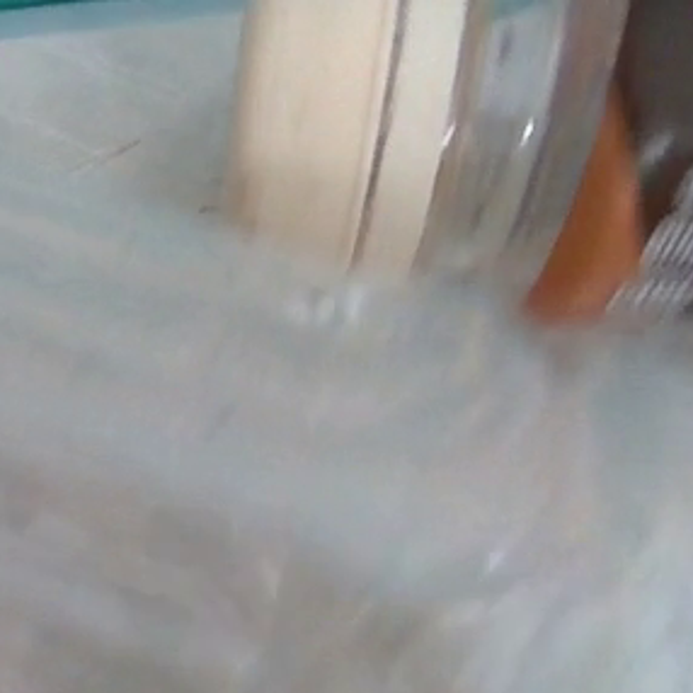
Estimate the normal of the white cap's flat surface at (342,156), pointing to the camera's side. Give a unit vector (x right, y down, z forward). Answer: [0.22, -0.38, -0.90]
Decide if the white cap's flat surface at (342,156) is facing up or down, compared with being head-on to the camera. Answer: up
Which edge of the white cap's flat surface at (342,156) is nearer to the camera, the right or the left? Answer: left
